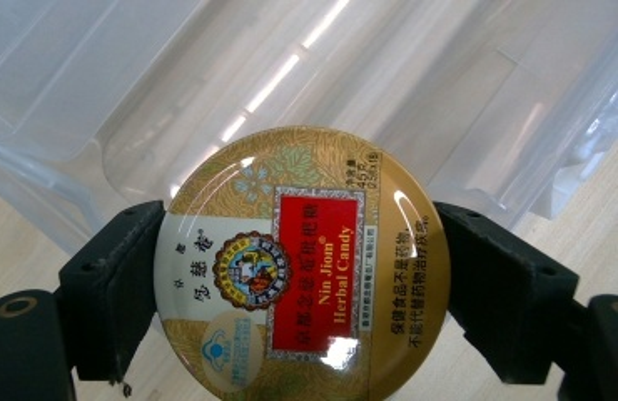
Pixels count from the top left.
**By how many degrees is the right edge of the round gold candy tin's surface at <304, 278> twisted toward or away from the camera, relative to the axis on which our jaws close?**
Toward by 2 degrees

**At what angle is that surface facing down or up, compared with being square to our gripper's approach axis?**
Up by 19 degrees

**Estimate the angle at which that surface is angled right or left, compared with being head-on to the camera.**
Right by 4 degrees

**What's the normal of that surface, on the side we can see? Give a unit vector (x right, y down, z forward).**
(0.09, -0.02, -1.00)

